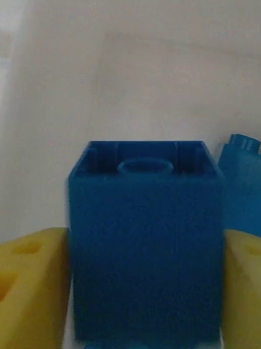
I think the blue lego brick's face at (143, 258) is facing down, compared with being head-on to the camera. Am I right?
Yes.

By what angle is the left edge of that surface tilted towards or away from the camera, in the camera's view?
0 deg.

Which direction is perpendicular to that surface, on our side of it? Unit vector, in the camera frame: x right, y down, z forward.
[-0.03, 0.22, -0.97]

